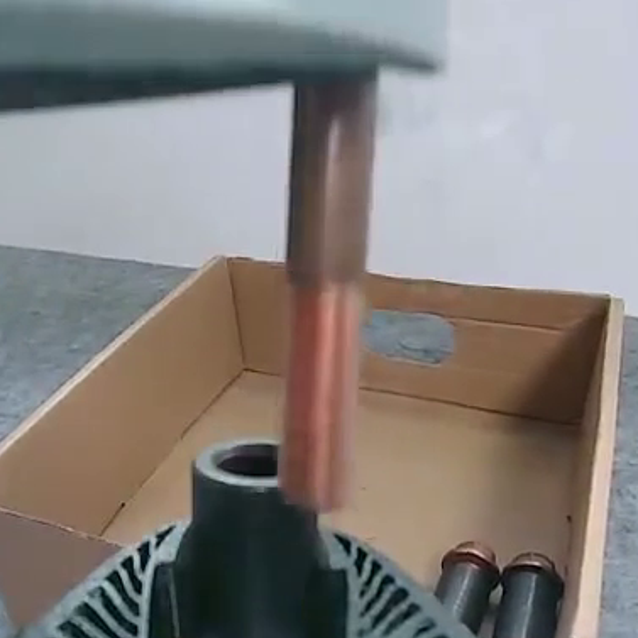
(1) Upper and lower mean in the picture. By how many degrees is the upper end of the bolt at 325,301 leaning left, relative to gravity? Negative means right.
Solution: -7
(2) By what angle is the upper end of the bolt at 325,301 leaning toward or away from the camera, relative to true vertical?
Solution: 18 degrees away
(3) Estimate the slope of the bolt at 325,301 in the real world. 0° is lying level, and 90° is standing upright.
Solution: 70 degrees
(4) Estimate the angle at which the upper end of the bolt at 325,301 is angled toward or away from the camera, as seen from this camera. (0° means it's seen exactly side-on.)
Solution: 8 degrees toward
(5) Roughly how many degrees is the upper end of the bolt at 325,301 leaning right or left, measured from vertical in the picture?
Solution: 3 degrees right
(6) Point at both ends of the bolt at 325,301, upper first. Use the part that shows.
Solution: 339,73 and 313,511
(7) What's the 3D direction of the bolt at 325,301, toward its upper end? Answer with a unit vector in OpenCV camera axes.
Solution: x=0.06, y=-0.99, z=-0.15
